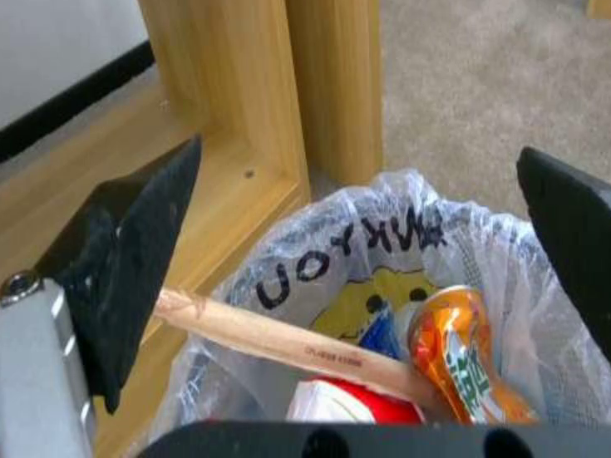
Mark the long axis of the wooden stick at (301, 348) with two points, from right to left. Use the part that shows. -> (448, 395) and (156, 301)
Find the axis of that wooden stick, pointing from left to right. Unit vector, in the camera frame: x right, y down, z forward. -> [0.94, 0.27, 0.19]
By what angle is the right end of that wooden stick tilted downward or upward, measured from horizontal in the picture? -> 18° down.
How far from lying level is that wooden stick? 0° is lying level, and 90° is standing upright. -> 29°.
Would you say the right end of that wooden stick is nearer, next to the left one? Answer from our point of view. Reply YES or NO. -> NO
